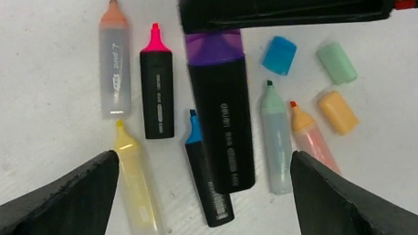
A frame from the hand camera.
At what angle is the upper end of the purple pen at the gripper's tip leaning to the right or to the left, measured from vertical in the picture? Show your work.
Ends: upper [213, 30]; lower [235, 192]
Result: 8 deg left
